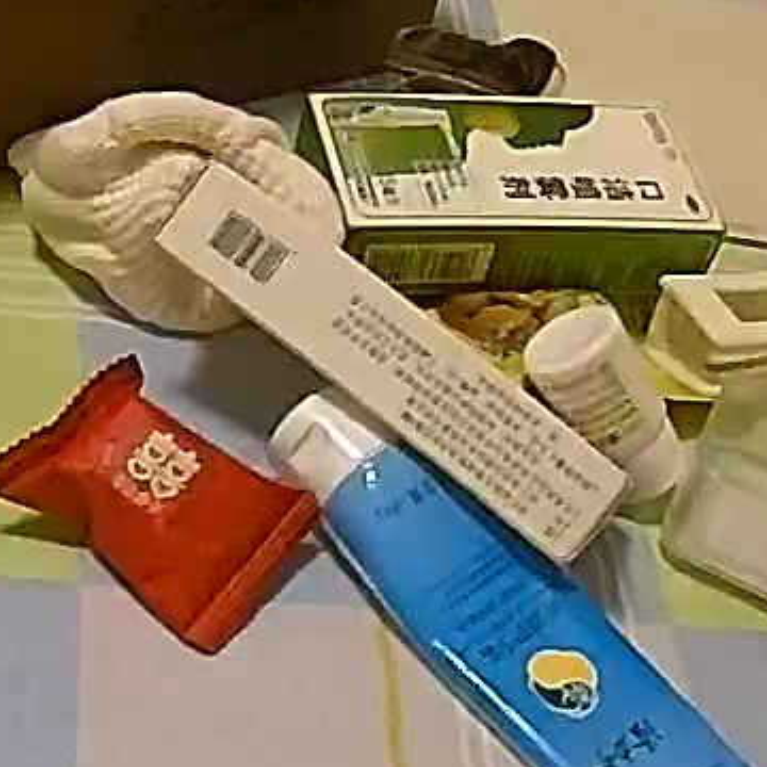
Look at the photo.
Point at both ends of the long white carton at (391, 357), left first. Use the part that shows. (180, 187) and (596, 535)
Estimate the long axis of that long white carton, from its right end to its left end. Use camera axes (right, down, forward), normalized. [-0.76, -0.64, 0.15]
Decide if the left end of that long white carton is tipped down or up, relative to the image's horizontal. up
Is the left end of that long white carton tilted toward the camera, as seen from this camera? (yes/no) no
